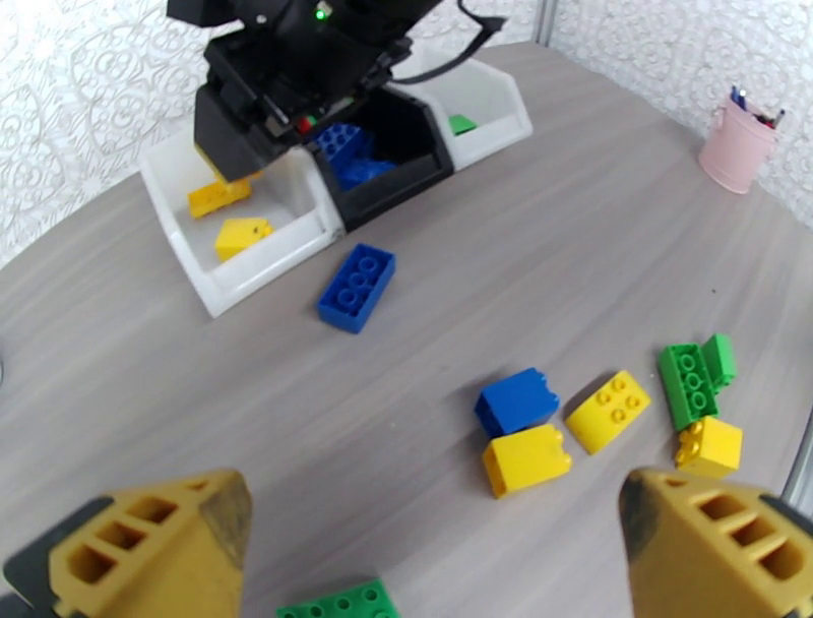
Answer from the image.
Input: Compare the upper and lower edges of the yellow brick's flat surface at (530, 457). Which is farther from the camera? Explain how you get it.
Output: Normal (right, down, forward): [0.01, -0.56, -0.83]
Result: upper
